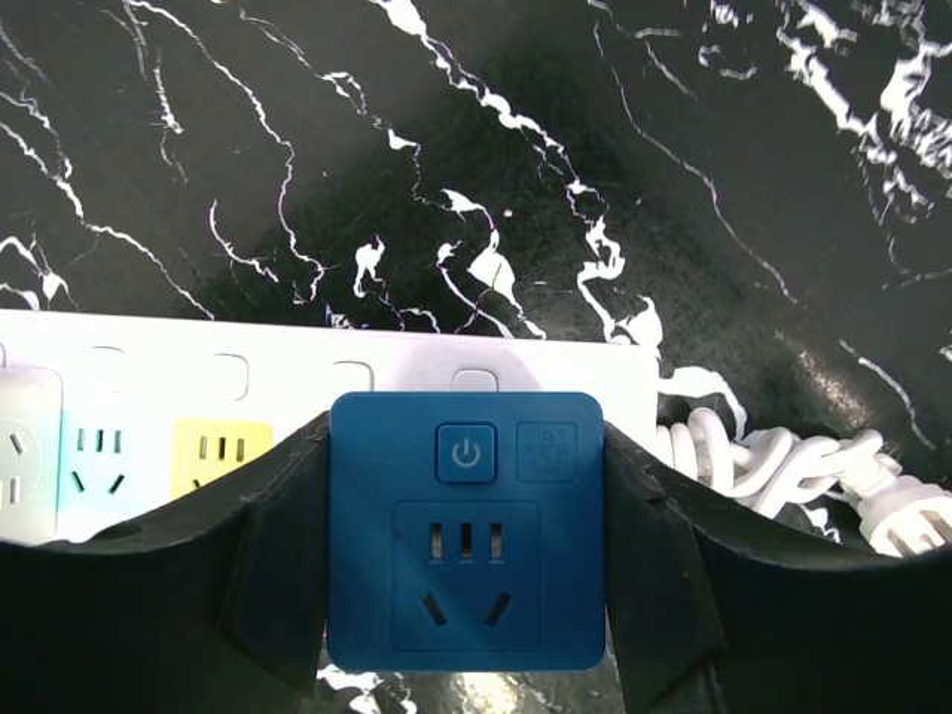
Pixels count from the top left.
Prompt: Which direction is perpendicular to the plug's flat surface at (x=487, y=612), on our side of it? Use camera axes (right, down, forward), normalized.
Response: [0.02, -0.24, -0.97]

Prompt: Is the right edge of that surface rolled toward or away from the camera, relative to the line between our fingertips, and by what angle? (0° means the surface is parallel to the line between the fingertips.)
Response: away by 1°

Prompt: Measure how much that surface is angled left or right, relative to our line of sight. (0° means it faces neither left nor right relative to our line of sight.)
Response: right by 2°

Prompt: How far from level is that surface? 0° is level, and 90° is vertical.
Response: 12°

